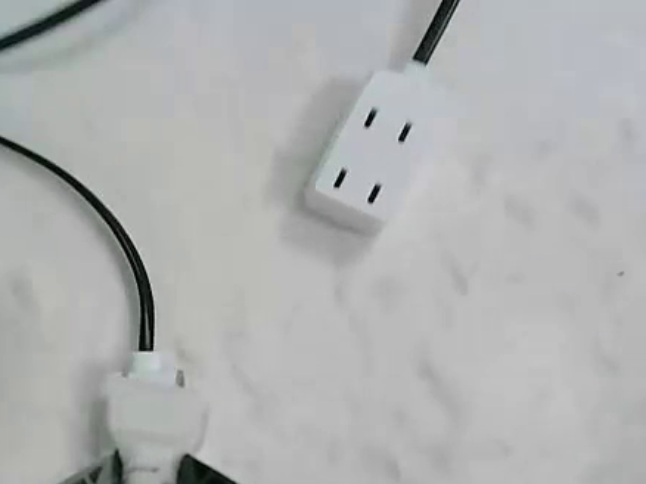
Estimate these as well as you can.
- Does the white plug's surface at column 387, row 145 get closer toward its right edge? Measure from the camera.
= No
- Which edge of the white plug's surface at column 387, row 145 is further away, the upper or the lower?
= The upper edge
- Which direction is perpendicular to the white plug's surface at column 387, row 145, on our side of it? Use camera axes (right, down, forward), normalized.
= [0.13, -0.23, -0.96]
